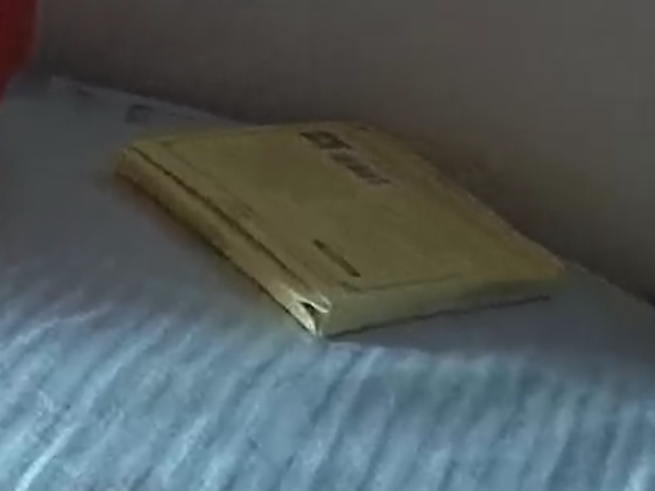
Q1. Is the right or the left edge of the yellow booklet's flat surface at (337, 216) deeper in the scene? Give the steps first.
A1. Normal (right, down, forward): (0.25, -0.81, -0.53)
Result: the right edge

